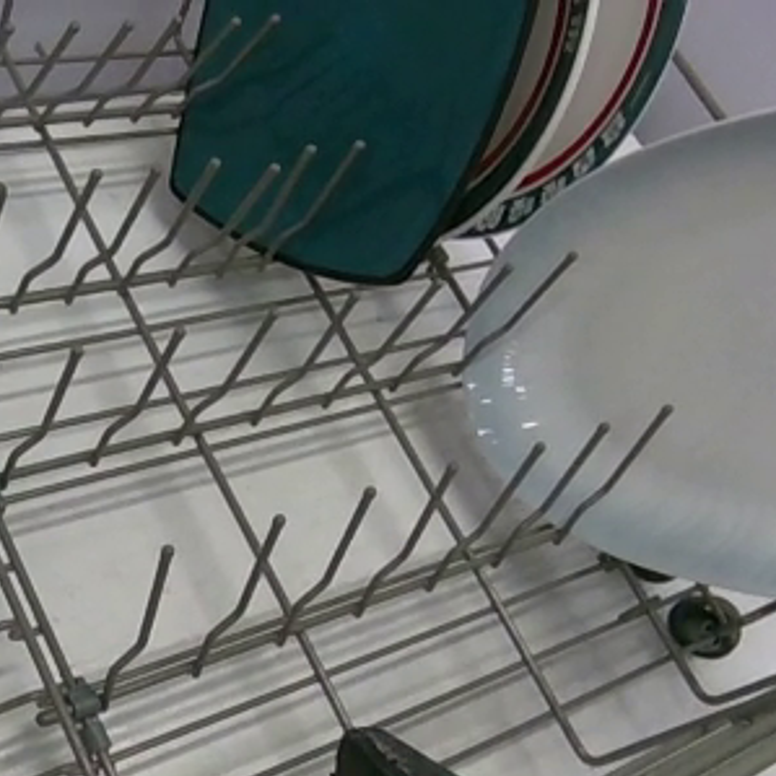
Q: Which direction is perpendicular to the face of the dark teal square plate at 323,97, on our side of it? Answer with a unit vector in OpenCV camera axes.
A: [-0.59, 0.02, -0.81]
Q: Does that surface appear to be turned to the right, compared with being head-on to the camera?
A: no
